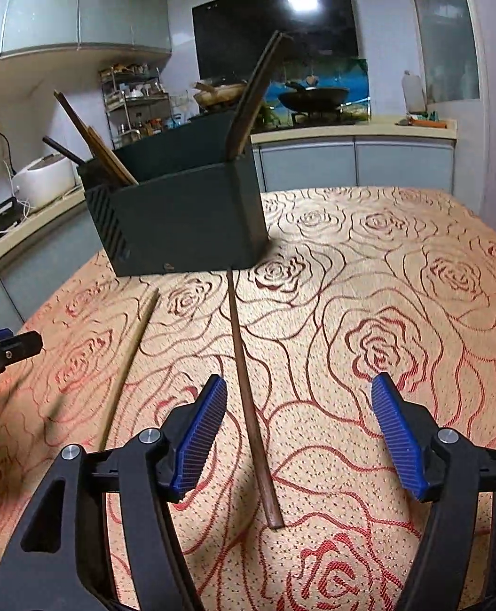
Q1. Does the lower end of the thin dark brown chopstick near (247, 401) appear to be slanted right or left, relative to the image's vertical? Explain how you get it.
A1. Ends: lower (277, 529); upper (228, 269)
Result: right

